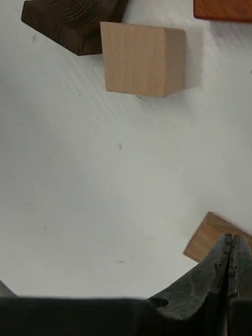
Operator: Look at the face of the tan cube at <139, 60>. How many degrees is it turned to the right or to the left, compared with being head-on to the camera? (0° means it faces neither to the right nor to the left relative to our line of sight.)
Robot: 23° left
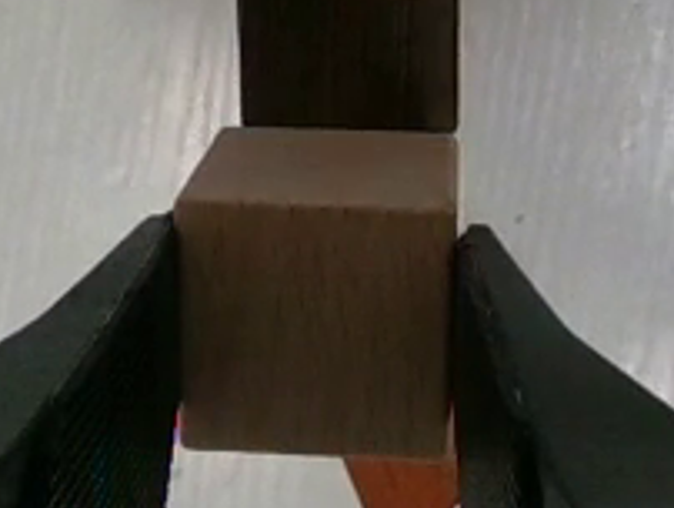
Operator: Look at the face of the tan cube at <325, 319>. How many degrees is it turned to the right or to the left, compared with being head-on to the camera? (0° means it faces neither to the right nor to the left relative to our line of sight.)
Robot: 2° left
